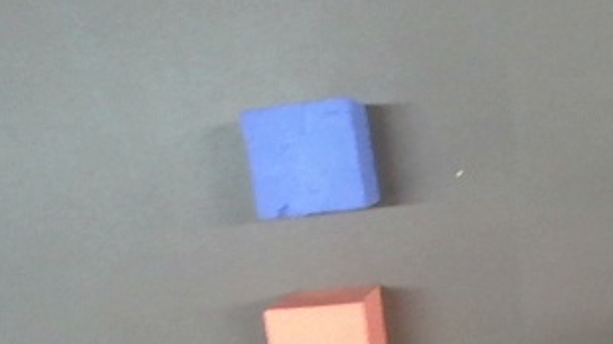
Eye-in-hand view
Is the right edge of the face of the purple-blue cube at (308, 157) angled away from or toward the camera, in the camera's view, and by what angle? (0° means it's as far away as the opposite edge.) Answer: Toward by 12°
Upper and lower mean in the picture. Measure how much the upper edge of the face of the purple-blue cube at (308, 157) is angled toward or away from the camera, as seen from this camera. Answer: Toward by 2°
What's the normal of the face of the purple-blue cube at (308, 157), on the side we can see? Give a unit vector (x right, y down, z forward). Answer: (-0.21, 0.04, -0.98)
